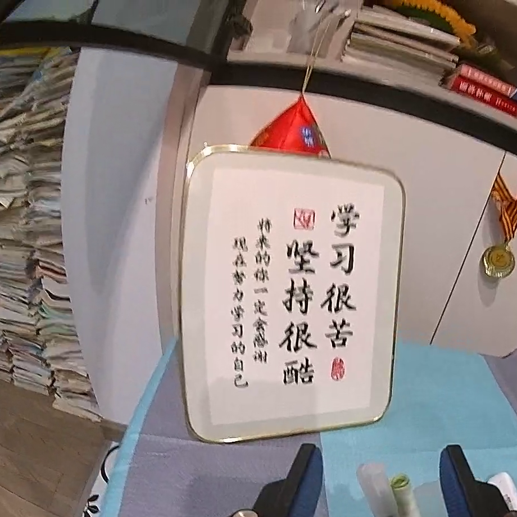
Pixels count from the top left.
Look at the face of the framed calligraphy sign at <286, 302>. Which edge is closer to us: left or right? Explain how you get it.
Normal (right, down, forward): [0.15, -0.05, -0.99]
Result: left
